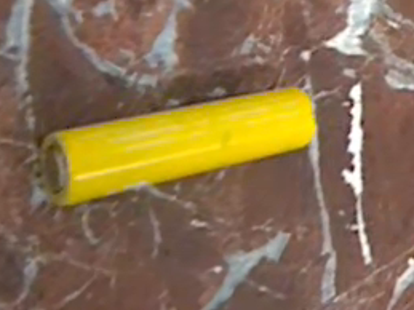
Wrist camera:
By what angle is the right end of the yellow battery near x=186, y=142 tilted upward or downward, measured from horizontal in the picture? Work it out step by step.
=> Ends: right x=314, y=115; left x=45, y=173
Result: 12° upward.
